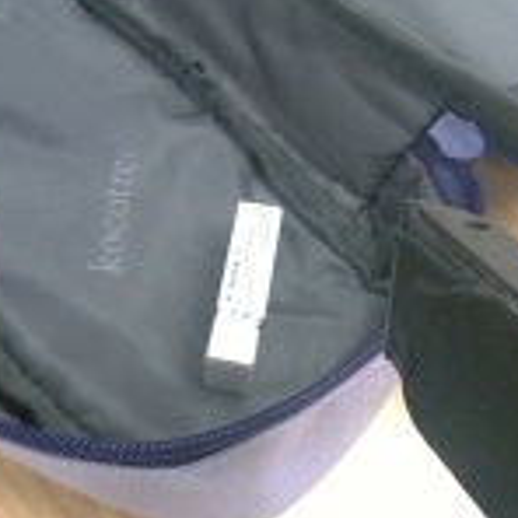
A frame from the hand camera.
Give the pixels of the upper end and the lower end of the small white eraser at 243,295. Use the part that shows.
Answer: 261,202 and 224,389
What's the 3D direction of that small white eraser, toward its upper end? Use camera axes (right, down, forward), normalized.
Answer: x=0.17, y=-0.85, z=0.50
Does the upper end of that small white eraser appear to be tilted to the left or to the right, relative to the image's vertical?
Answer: to the right
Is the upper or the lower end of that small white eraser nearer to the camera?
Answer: the lower end
